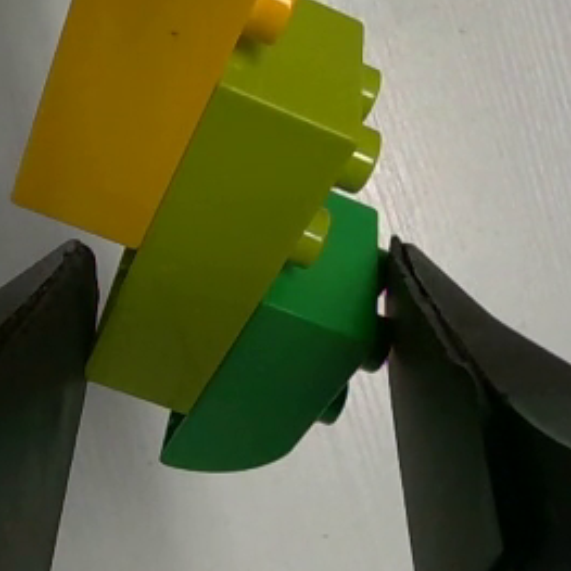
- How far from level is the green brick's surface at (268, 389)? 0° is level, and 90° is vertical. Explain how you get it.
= Normal (right, down, forward): x=-0.06, y=0.68, z=-0.73
Up: x=0.18, y=0.04, z=-0.98
Result: 43 degrees
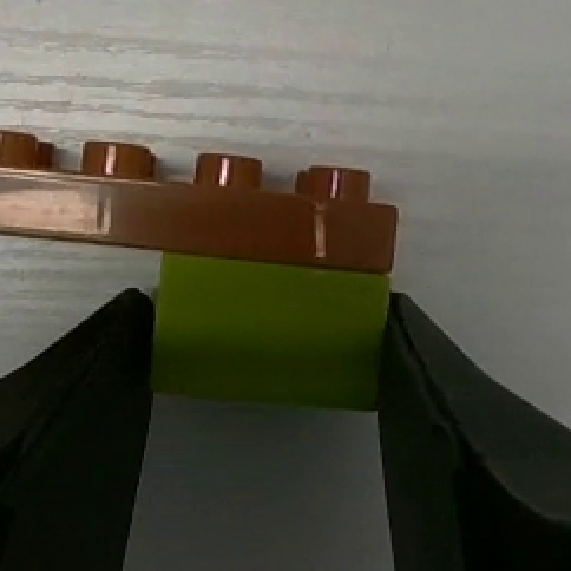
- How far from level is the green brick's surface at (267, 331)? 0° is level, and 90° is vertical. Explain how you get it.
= Normal (right, down, forward): x=0.05, y=0.12, z=-0.99
Up: x=0.09, y=0.08, z=-0.99
Result: 3 degrees
